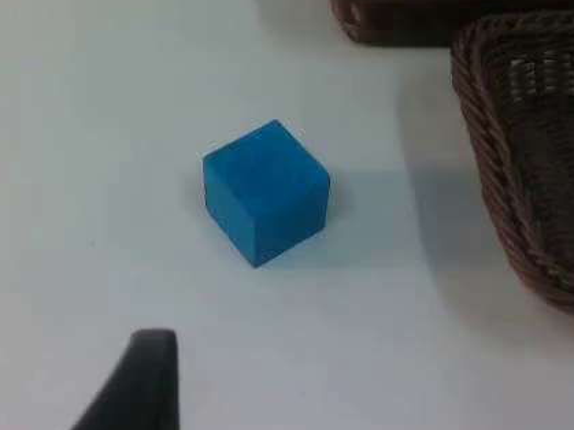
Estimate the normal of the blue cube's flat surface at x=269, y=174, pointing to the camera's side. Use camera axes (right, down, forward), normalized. (0.04, -0.57, -0.82)
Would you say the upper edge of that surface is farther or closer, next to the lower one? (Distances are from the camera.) Farther
